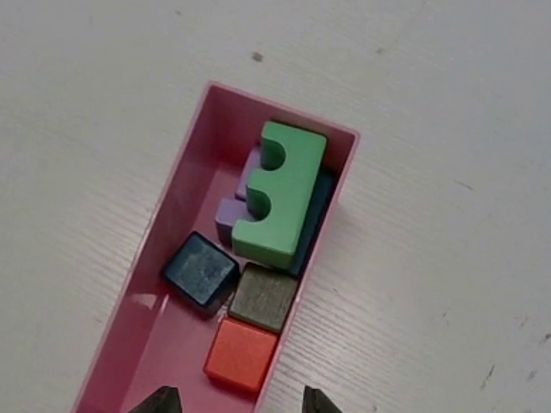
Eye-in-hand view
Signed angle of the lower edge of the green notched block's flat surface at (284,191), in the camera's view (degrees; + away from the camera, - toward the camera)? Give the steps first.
Normal (right, down, forward): (0.01, -0.36, -0.93)
Result: -22

